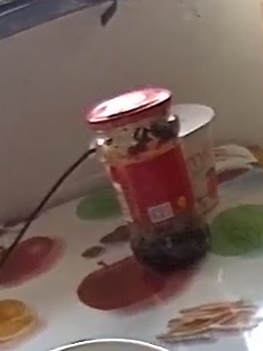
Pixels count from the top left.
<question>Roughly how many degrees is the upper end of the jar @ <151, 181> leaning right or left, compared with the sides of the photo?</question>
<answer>20 degrees left.</answer>
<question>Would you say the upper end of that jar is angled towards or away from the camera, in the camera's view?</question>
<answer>Towards.</answer>
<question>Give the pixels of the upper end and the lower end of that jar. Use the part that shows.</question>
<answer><120, 95> and <183, 267></answer>
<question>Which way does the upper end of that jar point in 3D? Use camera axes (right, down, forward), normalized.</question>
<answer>(-0.33, -0.89, -0.32)</answer>
